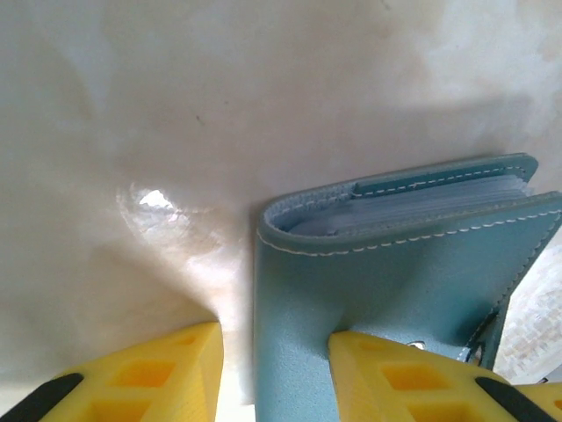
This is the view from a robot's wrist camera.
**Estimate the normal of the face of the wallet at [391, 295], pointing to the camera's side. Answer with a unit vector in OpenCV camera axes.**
(0.25, 0.61, -0.75)

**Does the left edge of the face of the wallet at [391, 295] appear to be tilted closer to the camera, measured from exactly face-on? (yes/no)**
yes

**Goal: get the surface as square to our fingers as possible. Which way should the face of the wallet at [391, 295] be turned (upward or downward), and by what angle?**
turn it up by 14°

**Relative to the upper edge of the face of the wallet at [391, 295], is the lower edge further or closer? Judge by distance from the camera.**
further

